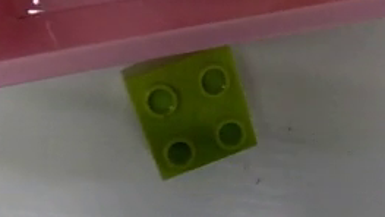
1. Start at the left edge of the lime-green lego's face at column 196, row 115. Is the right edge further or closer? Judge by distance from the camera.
Further.
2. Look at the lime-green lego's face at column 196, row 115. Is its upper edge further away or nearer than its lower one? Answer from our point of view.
Nearer.
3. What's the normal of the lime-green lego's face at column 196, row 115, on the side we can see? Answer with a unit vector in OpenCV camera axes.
x=0.14, y=0.17, z=-0.98
